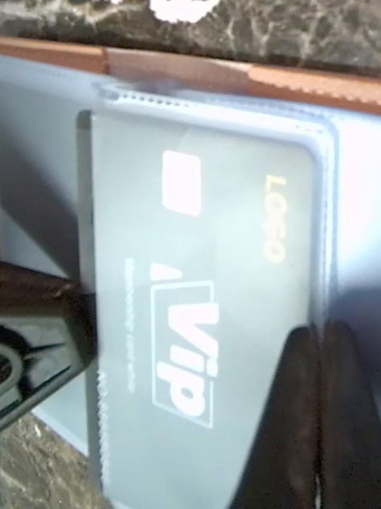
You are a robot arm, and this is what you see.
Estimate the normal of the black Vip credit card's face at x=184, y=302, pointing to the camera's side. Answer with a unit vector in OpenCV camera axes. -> [-0.66, 0.36, -0.66]
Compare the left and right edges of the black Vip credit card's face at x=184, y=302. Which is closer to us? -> Right.
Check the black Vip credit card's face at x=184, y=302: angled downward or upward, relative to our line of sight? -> Down.
